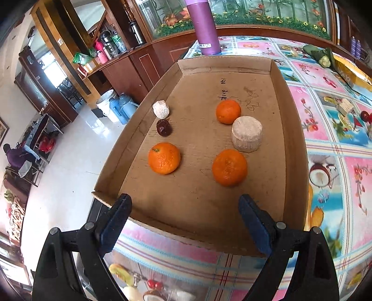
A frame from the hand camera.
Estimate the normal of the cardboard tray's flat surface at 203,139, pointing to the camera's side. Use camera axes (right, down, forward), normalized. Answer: (-0.27, -0.54, -0.80)
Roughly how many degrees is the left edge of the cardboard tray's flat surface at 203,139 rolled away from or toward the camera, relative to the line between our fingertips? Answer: Away by 17 degrees.
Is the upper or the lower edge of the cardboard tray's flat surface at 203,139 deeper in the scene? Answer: Upper.
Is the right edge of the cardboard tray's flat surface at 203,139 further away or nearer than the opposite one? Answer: Nearer.
